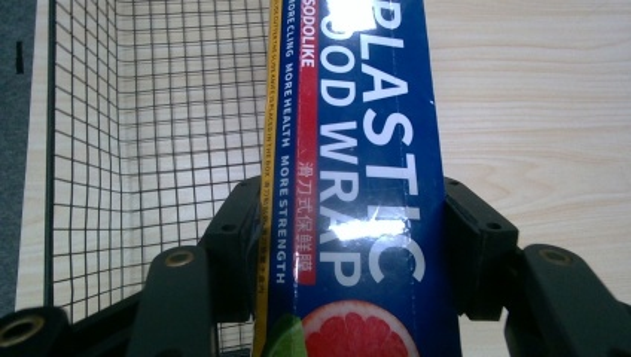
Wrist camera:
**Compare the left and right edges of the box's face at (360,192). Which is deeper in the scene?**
the right edge

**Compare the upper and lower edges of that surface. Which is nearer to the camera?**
the lower edge

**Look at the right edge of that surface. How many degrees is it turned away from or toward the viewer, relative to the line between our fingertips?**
9 degrees away from the viewer

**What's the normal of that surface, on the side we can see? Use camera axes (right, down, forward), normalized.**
(0.15, -0.30, -0.94)

